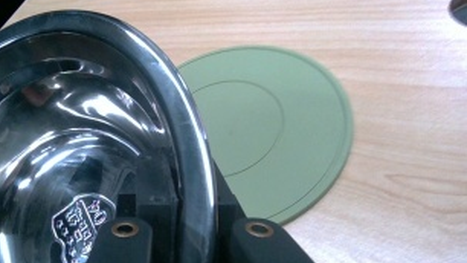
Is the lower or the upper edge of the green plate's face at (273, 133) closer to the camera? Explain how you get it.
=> Normal (right, down, forward): (-0.20, -0.58, -0.79)
Result: The lower edge
